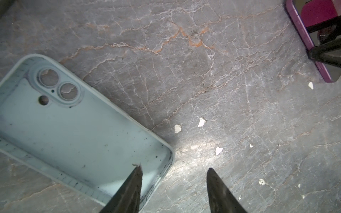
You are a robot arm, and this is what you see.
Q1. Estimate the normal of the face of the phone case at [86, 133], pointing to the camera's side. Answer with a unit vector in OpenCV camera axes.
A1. (0.22, 0.04, -0.98)

